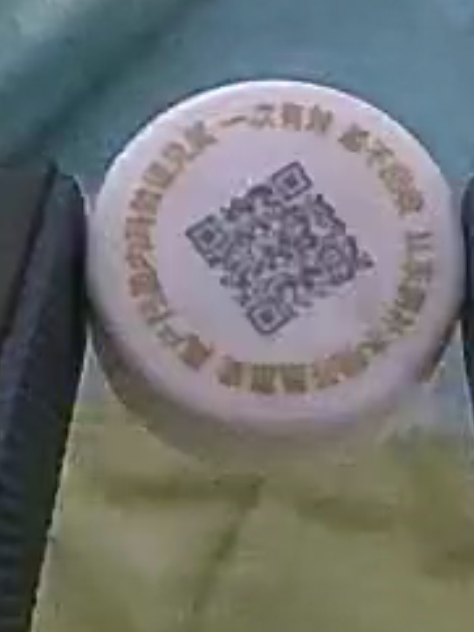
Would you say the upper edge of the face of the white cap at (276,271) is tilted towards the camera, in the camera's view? No
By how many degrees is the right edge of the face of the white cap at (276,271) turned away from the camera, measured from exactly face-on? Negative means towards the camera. -5
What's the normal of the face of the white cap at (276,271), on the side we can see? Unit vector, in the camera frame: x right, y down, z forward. (-0.10, -0.26, -0.96)
